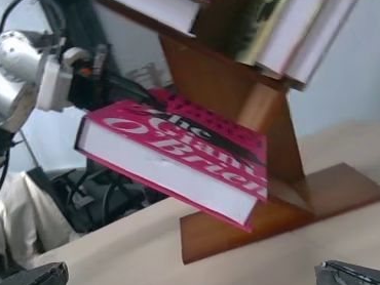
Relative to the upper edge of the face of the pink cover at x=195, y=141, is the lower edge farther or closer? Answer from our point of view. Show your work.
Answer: Normal (right, down, forward): [0.37, -0.88, -0.31]
Result: Closer
